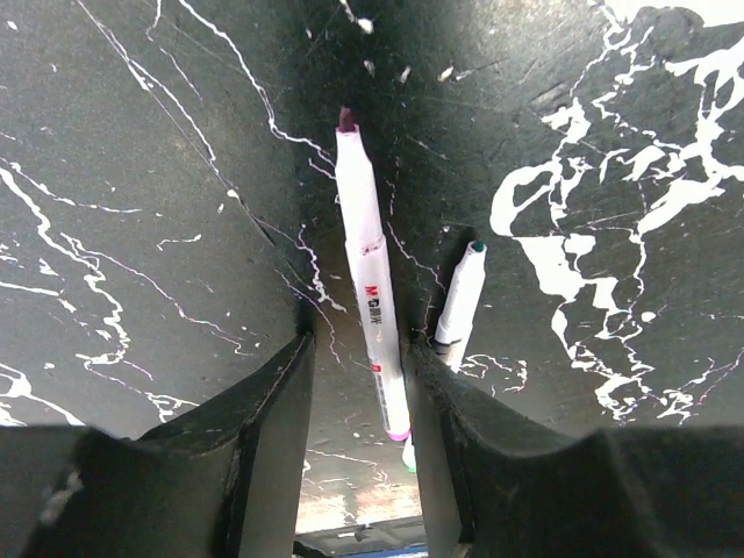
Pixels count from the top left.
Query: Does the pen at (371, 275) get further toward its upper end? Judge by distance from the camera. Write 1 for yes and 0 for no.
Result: 0
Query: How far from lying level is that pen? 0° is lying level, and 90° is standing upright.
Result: 4 degrees
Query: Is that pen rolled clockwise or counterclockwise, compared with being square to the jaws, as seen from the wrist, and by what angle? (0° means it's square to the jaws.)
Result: counterclockwise by 7 degrees
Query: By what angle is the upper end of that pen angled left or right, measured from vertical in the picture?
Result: left by 9 degrees
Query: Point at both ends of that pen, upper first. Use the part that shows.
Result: (344, 108) and (398, 440)
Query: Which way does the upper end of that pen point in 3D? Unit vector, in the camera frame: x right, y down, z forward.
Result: x=-0.12, y=-0.74, z=-0.67
